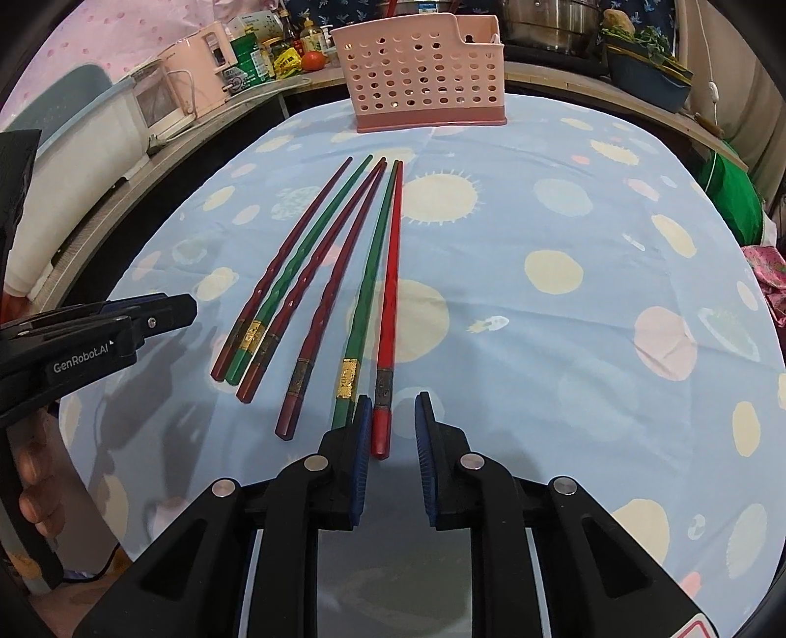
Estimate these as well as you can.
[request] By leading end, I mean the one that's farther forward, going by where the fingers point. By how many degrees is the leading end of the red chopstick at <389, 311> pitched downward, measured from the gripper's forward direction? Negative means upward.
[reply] -43
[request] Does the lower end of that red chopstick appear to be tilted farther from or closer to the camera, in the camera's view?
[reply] Closer to the camera.
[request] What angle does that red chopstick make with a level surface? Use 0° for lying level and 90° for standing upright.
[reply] 0°.
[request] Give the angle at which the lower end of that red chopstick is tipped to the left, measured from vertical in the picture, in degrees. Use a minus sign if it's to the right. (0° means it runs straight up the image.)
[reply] 4
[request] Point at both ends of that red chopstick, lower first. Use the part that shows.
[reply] <379, 460> and <400, 163>
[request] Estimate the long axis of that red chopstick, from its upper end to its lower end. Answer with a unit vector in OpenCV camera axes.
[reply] x=-0.05, y=0.82, z=-0.57
